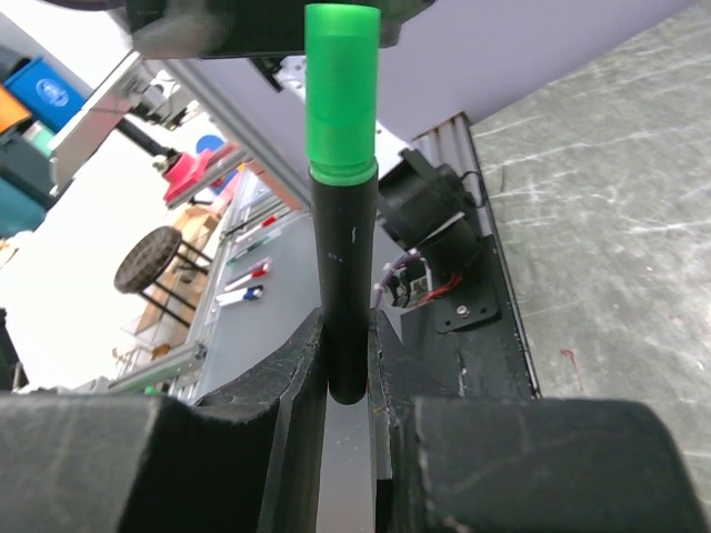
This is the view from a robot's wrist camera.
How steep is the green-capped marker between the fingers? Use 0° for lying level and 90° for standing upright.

52°

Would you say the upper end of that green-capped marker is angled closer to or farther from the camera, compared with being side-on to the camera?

closer

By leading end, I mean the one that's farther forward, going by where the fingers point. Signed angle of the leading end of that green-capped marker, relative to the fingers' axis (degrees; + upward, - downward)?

73

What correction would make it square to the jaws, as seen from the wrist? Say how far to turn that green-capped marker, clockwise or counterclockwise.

turn it 2° CCW

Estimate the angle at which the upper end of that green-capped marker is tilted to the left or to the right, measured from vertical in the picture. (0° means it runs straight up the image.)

0°

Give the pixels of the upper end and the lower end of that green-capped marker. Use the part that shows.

column 342, row 4 and column 344, row 403

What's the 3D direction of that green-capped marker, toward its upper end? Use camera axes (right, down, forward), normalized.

(0.01, -0.84, -0.55)

